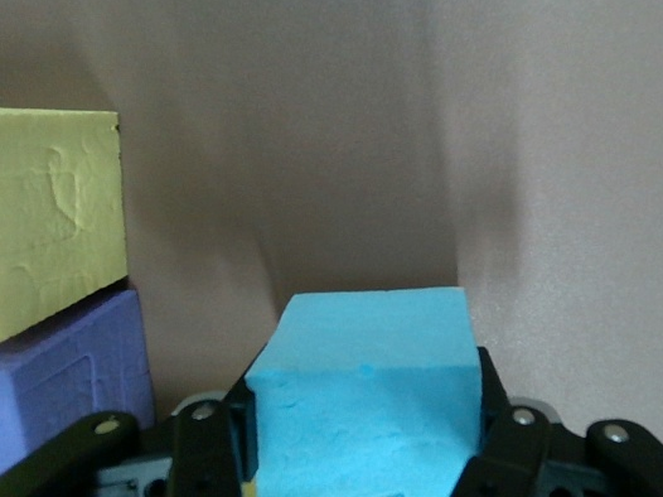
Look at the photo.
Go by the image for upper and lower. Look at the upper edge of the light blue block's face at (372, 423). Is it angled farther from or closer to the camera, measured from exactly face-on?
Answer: Closer to the camera
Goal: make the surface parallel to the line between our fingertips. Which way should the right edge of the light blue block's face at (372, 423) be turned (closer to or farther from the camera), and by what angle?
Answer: Turn it farther from the camera by 1 degree
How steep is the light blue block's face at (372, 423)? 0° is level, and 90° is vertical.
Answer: 5 degrees
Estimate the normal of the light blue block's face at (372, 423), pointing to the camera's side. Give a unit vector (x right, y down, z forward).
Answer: [-0.17, 0.18, -0.97]
